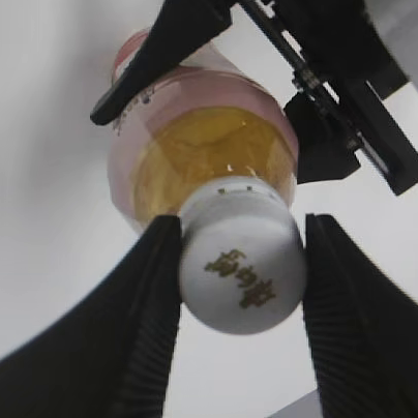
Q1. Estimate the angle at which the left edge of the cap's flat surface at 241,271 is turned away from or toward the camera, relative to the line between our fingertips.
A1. 6 degrees toward the camera.

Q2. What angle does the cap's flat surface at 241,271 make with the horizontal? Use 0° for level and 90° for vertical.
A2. 32 degrees.

